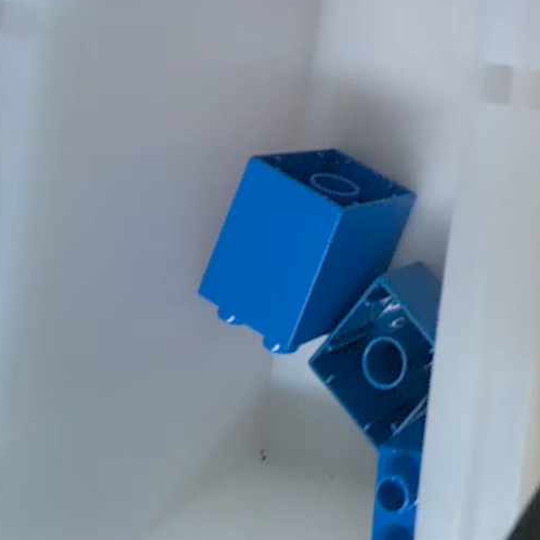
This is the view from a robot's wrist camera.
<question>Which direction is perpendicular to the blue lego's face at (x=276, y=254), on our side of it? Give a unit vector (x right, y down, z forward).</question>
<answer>x=-0.66, y=0.15, z=-0.73</answer>
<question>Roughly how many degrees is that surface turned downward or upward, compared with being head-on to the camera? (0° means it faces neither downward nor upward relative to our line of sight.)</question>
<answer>11° down.</answer>
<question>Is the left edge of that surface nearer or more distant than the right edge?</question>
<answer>More distant.</answer>
